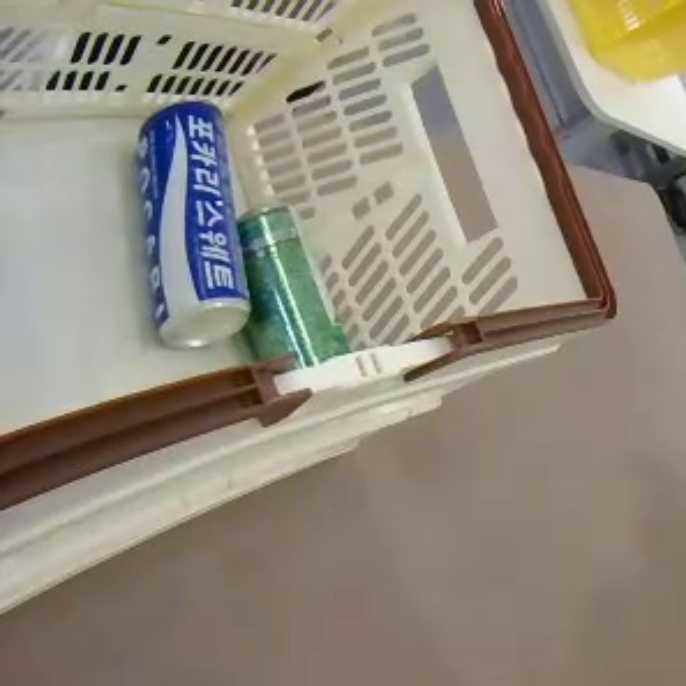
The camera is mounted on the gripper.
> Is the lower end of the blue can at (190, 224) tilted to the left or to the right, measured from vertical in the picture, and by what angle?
6 deg right
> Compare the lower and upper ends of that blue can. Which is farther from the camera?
upper
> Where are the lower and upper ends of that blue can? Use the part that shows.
(206, 346) and (182, 102)
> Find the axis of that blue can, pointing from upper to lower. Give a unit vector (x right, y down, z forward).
(0.22, 0.94, -0.28)
